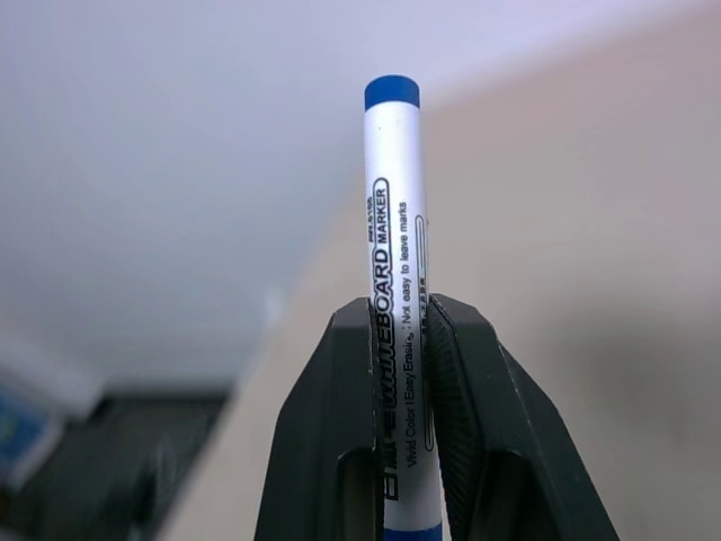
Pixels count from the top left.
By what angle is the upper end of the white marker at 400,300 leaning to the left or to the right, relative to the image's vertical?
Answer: to the left by 3 degrees
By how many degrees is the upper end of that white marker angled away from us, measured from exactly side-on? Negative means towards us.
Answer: 2
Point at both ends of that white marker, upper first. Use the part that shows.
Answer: 388,75 and 413,540
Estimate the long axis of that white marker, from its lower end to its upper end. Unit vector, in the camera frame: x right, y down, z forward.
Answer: x=-0.05, y=-0.99, z=0.10
